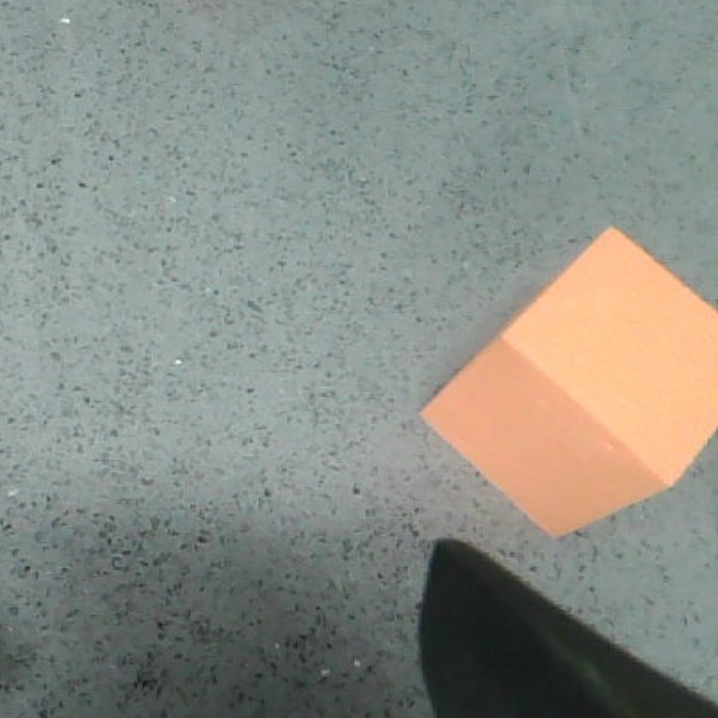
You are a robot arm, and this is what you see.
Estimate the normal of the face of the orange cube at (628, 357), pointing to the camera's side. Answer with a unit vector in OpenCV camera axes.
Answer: x=0.32, y=-0.42, z=-0.85
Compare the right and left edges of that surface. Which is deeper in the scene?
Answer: The right edge
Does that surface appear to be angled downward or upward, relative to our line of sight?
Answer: Upward
